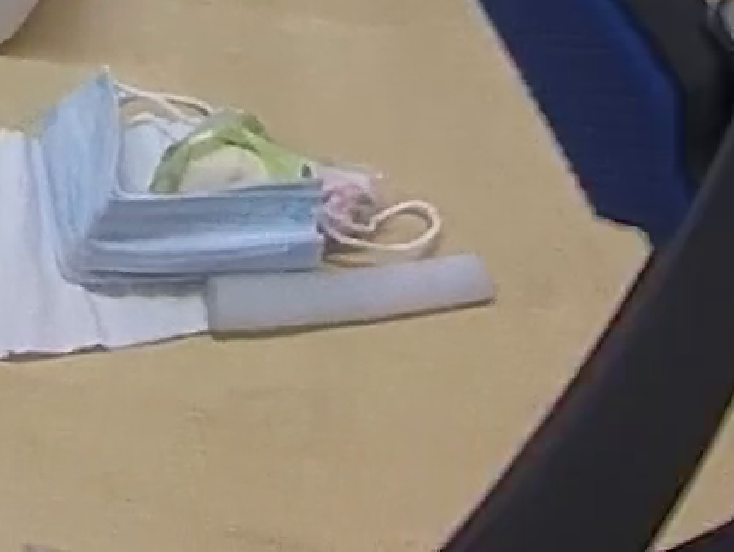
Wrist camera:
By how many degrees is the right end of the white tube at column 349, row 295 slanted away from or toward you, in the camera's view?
22 degrees away

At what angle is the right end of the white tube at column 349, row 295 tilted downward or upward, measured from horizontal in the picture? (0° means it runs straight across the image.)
6 degrees up

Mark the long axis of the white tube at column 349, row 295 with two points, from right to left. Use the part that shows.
column 493, row 275 and column 204, row 306

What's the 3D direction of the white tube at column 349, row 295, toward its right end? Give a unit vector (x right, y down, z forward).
[0.92, -0.06, 0.39]

